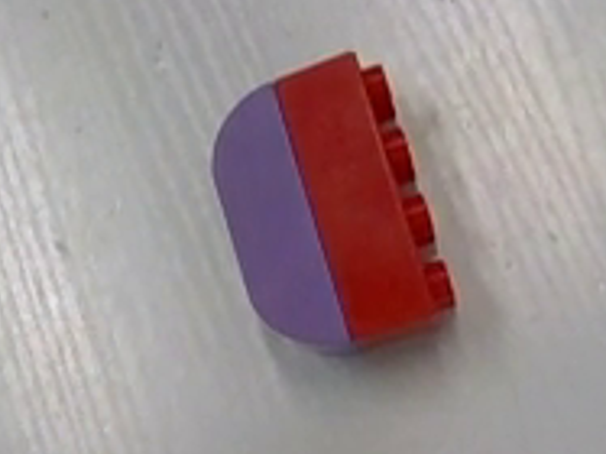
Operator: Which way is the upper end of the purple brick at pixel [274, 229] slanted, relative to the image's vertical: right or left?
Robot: left
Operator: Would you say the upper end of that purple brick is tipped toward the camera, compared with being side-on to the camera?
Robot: no
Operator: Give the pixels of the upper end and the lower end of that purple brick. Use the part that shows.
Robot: [231, 99] and [315, 358]
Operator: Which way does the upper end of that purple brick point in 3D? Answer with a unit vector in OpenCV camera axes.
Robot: (-0.31, -0.93, 0.19)
